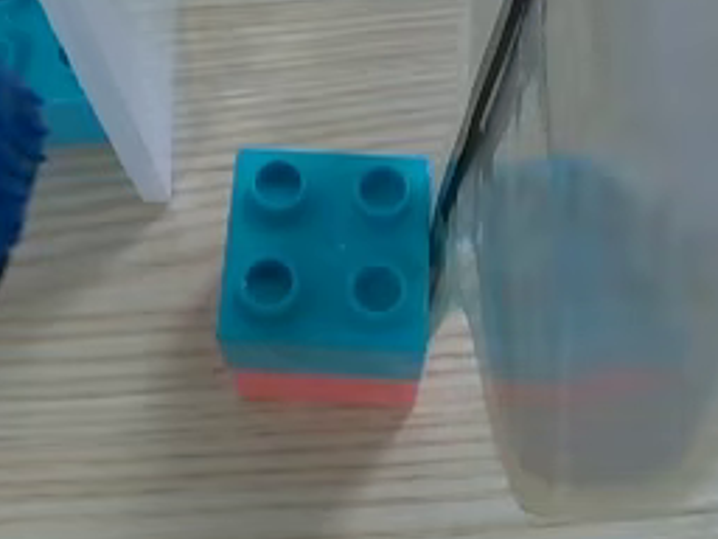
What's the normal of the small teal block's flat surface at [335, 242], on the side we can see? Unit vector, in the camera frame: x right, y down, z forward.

[0.00, -0.28, -0.96]

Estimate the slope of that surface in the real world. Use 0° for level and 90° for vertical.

2°

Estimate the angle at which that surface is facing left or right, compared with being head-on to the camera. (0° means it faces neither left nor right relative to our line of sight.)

Left by 1°

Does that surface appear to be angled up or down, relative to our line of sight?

Up

